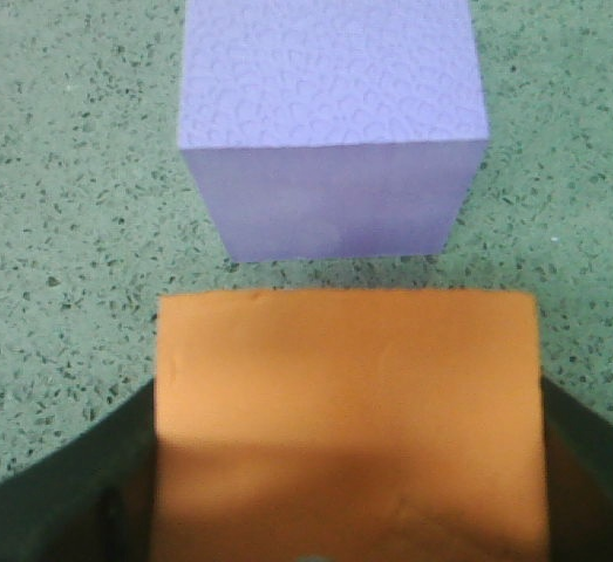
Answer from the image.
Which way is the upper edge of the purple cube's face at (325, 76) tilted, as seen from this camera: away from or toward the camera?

away

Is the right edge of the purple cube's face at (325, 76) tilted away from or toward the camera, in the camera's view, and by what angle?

toward by 3°

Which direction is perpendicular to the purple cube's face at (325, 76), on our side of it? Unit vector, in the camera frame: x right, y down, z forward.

x=-0.07, y=-0.34, z=-0.94

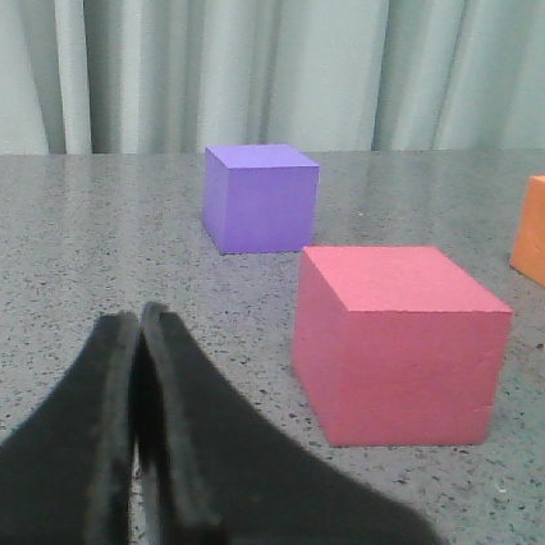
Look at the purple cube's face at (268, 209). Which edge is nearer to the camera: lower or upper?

upper

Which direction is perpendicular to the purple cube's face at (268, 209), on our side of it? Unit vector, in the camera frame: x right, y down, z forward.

x=0.31, y=0.43, z=-0.85

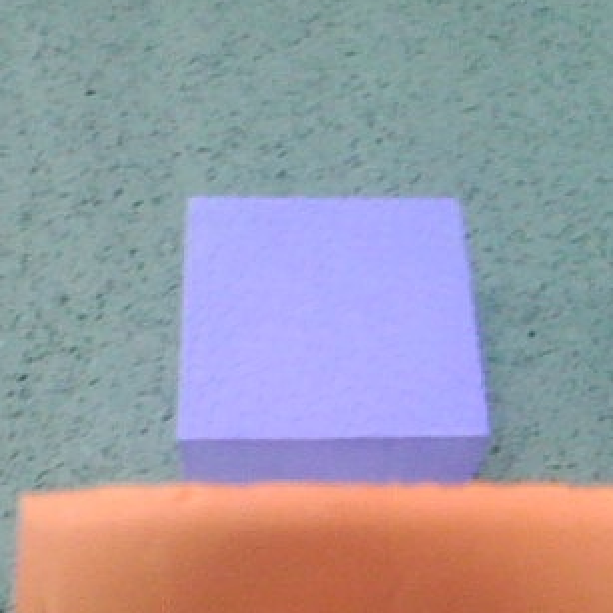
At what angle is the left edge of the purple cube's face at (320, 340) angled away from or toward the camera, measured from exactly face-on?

toward by 1°

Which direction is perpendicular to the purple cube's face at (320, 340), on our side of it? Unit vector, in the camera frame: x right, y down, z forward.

x=0.01, y=-0.61, z=-0.79

